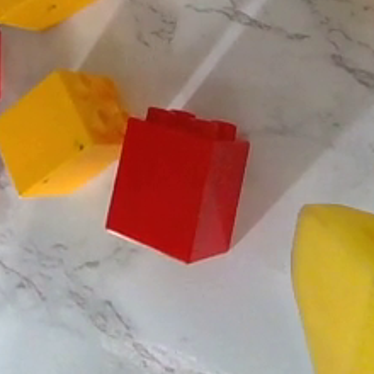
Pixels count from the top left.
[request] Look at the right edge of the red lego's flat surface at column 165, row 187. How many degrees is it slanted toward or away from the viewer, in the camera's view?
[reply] 26 deg toward
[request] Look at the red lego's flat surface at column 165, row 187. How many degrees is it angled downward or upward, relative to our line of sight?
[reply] 5 deg down
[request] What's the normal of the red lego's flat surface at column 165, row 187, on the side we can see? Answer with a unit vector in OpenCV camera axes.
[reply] x=-0.41, y=0.08, z=-0.91
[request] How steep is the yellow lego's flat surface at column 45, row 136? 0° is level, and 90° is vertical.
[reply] 0 deg
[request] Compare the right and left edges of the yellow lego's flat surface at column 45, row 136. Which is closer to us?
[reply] right
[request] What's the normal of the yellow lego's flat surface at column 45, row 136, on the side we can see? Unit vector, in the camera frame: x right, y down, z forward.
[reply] x=-0.44, y=0.05, z=-0.89
